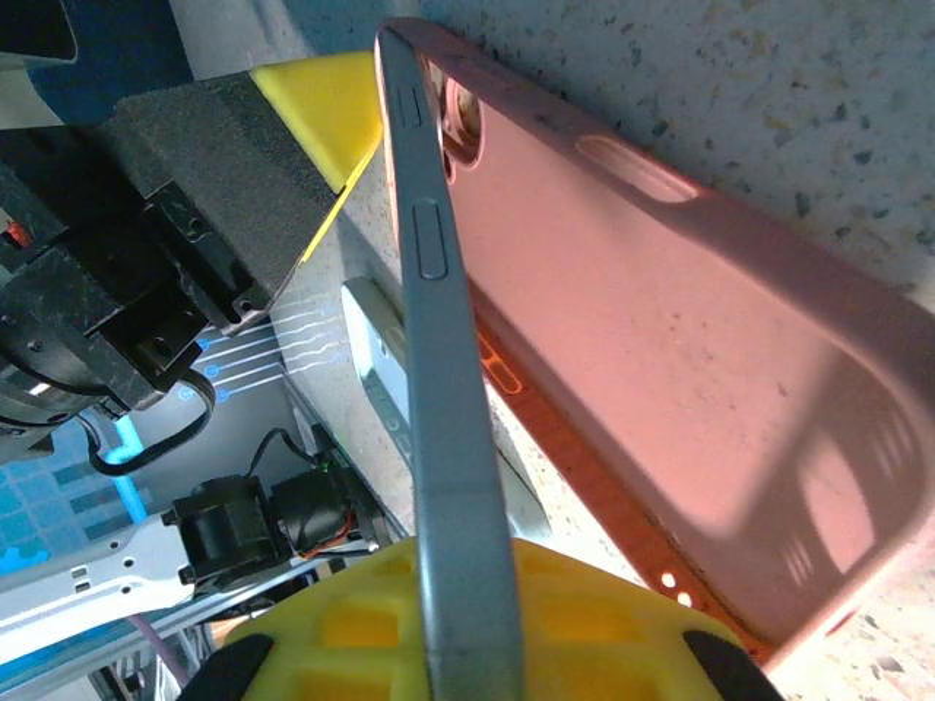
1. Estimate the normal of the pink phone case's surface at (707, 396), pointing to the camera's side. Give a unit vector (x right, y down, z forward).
[-0.86, 0.35, -0.38]
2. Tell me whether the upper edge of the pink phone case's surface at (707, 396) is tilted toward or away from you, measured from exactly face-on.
toward me
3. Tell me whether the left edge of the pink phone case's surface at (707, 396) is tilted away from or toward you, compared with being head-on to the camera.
away from me
